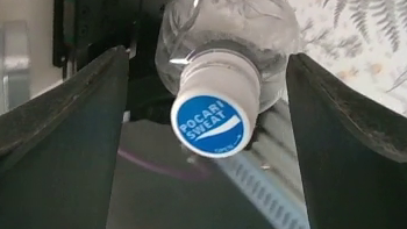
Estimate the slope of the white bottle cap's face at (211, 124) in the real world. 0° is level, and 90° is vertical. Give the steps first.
Normal (right, down, forward): x=-0.24, y=0.55, z=-0.80
Up: x=-0.79, y=0.05, z=-0.62
Result: 45 deg.
